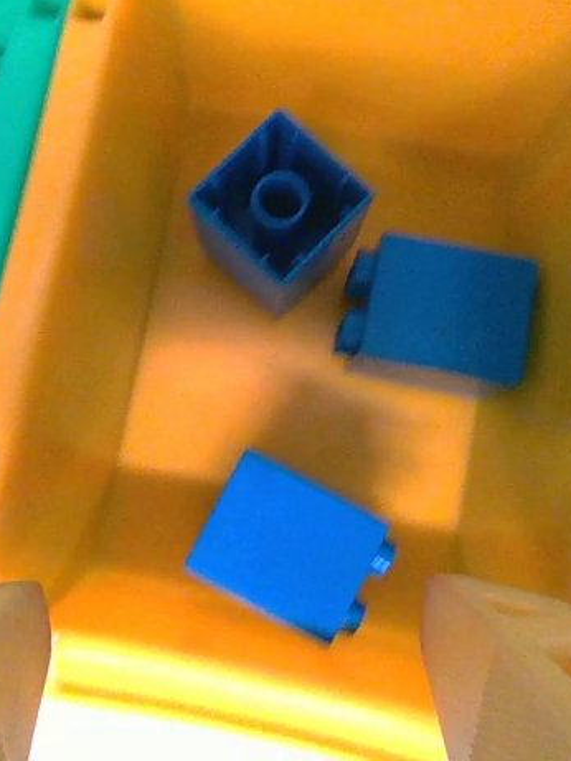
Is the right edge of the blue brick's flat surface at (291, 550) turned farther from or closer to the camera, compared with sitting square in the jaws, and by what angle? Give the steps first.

Normal (right, down, forward): x=0.03, y=-0.12, z=-0.99
Line between the fingertips: x=1.00, y=-0.02, z=0.09
Result: 3° closer to the camera

